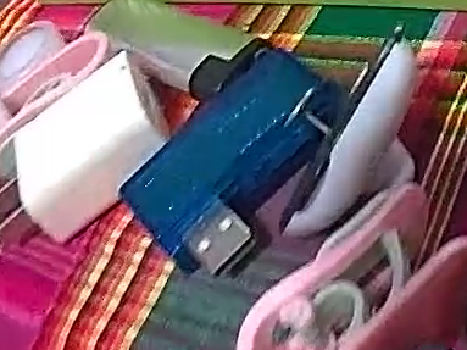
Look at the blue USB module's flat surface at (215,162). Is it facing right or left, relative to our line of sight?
left
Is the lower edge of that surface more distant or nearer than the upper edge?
nearer
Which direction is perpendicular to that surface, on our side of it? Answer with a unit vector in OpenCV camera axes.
x=-0.35, y=-0.51, z=-0.79
